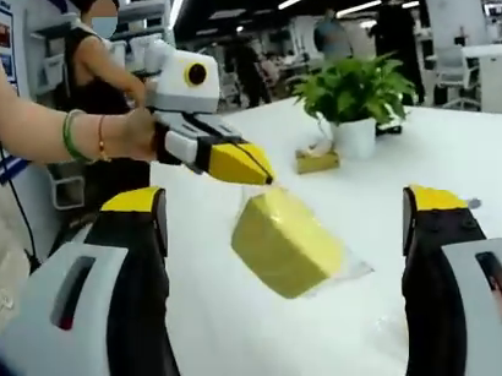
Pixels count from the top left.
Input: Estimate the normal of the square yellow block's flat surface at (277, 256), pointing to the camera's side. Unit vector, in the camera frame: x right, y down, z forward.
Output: [-0.70, 0.24, -0.67]
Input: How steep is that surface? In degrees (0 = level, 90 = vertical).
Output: 75°
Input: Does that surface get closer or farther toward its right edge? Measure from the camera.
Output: closer
